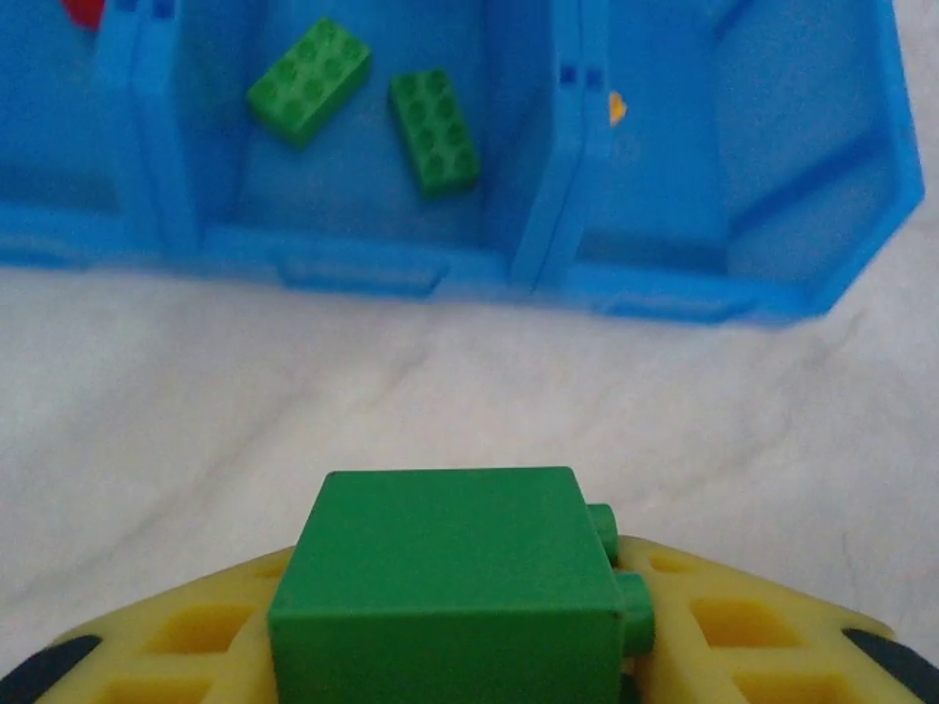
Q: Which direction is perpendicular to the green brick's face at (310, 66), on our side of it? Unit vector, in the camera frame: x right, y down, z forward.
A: [0.28, -0.16, -0.95]
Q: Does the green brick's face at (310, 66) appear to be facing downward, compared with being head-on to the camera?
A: No
